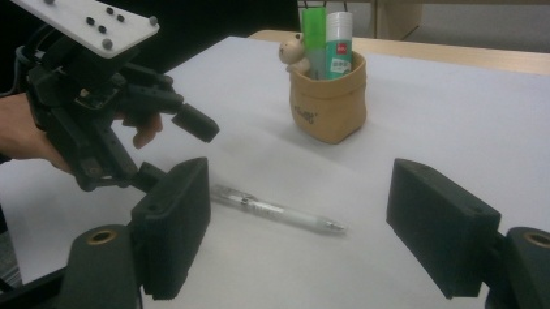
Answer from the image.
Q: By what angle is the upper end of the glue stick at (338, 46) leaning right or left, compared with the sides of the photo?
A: Right by 1°
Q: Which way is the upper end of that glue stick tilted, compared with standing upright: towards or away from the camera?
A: Away
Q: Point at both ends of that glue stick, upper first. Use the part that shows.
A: (339, 12) and (338, 78)
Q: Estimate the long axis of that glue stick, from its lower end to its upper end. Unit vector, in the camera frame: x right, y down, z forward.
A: (-0.02, -0.99, -0.14)
